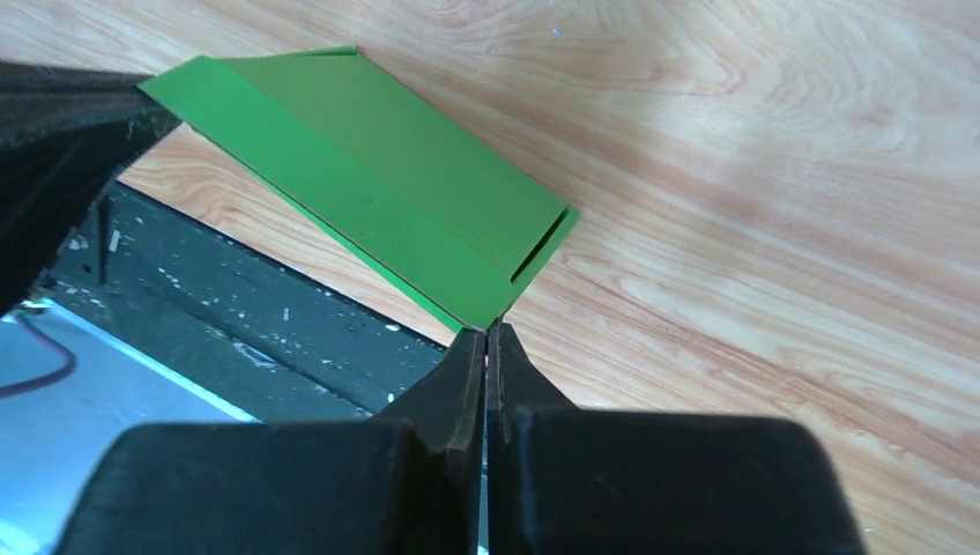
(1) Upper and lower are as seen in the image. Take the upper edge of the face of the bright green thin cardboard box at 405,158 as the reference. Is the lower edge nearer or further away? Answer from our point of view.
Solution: nearer
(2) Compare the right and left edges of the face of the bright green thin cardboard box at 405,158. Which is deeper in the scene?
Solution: right
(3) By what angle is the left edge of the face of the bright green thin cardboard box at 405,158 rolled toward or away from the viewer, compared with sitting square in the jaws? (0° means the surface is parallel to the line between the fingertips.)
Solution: toward by 30 deg
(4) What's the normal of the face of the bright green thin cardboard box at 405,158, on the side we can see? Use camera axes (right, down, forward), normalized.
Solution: (0.49, -0.69, -0.53)
